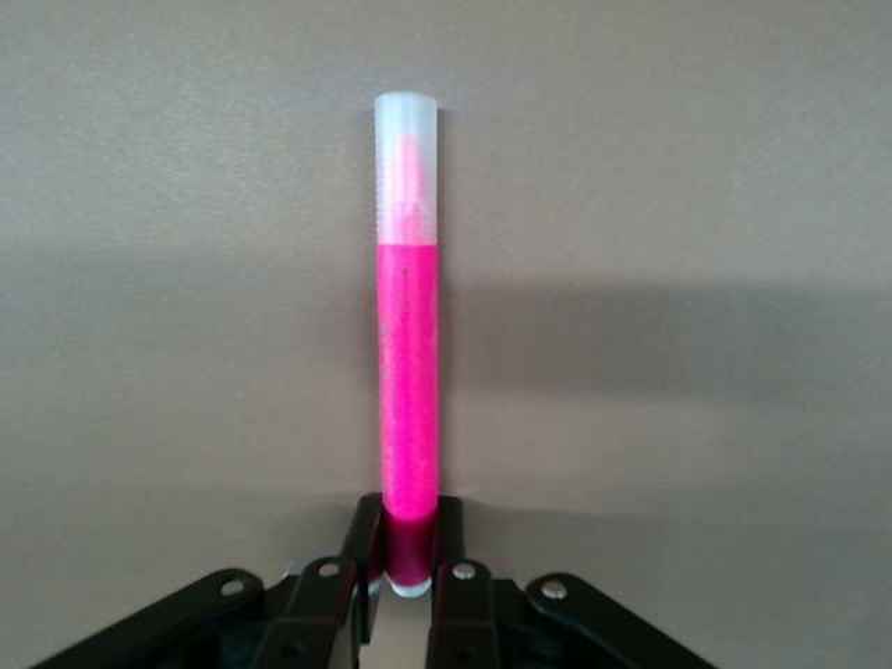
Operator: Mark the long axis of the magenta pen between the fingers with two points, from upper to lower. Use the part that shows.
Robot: (404, 92) and (414, 595)
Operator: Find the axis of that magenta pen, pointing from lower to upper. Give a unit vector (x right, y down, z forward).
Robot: [-0.01, -0.99, -0.14]
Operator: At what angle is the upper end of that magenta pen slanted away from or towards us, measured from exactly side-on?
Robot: 11° towards us.
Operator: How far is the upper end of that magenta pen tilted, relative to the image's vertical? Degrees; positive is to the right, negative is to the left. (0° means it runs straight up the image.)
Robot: -1
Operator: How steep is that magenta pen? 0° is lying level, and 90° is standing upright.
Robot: 3°.
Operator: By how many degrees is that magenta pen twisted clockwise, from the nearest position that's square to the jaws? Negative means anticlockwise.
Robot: 0
